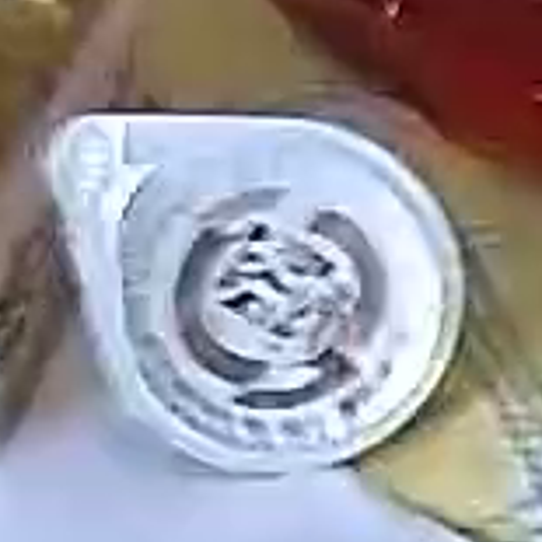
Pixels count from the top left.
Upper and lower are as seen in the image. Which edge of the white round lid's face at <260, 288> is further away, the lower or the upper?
the lower edge
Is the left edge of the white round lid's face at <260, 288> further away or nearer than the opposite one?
further away
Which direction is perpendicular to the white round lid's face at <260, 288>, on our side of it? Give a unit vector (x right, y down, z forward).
(-0.29, 0.32, -0.90)
